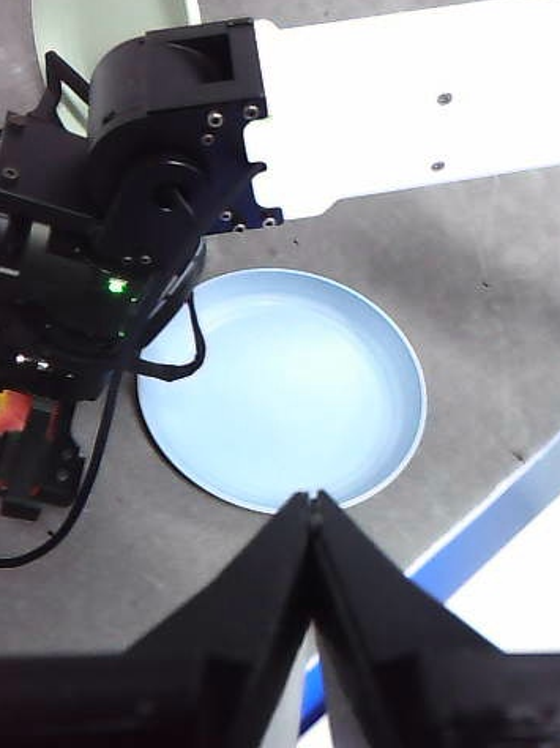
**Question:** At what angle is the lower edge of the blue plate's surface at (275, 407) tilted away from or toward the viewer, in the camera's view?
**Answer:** Toward by 30°.

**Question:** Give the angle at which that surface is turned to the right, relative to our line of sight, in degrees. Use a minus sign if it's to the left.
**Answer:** 8

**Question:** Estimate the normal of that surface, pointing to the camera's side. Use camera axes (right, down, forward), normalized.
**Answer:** [0.13, -0.53, -0.83]

